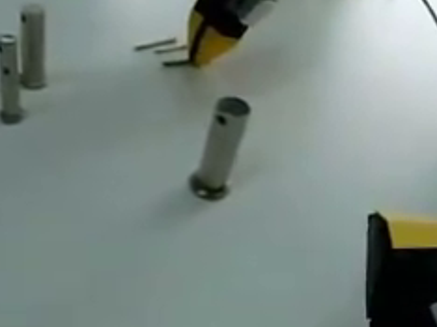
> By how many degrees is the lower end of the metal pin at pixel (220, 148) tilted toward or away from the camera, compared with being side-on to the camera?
40° away
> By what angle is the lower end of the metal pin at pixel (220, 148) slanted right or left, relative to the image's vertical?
18° left
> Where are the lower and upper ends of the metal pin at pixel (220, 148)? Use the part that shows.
(204, 198) and (236, 97)
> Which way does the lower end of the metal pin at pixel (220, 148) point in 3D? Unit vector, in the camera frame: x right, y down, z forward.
x=-0.23, y=0.71, z=0.66
